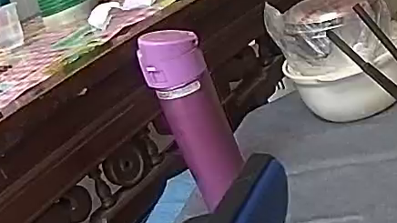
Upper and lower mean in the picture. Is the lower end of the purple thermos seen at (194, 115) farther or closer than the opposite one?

farther

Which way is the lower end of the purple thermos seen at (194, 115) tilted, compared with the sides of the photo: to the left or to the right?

right

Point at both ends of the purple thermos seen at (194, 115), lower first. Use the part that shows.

(234, 200) and (160, 27)

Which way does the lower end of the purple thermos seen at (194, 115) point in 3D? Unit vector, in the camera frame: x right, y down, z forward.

[0.36, 0.86, 0.37]

